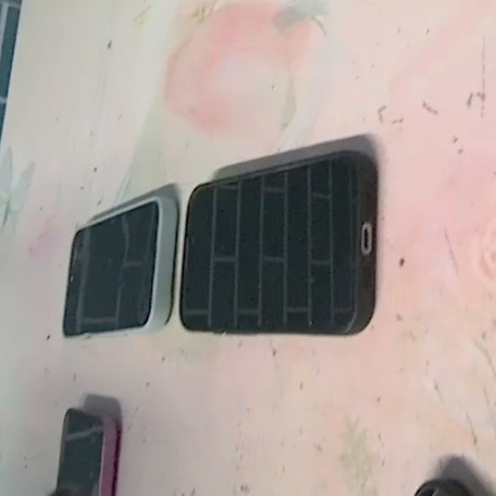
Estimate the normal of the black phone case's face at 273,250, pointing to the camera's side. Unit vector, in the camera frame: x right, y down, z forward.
x=-0.85, y=-0.07, z=-0.52

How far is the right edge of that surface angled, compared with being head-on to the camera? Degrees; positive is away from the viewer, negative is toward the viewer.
-56

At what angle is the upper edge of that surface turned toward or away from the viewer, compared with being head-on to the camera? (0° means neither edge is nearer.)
Away by 7°

